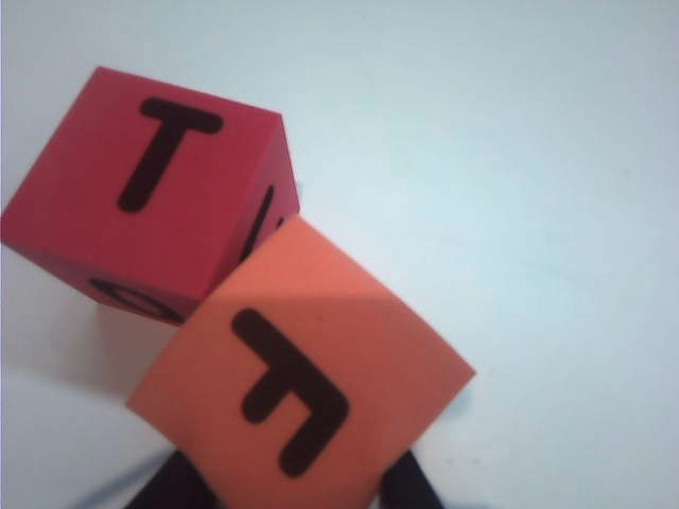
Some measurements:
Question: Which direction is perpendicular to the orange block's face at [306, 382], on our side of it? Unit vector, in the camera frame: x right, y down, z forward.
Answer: x=0.03, y=-0.34, z=-0.94

